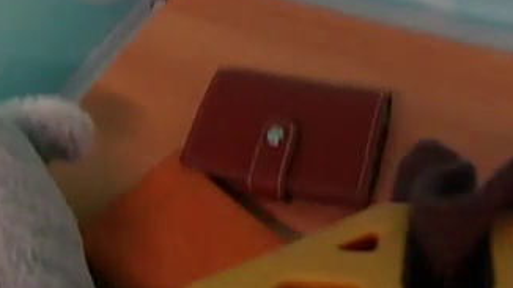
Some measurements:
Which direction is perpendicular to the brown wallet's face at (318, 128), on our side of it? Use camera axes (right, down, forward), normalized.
(-0.23, -0.54, -0.81)
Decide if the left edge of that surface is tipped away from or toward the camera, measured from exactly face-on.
away from the camera
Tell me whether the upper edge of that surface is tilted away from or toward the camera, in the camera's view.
away from the camera
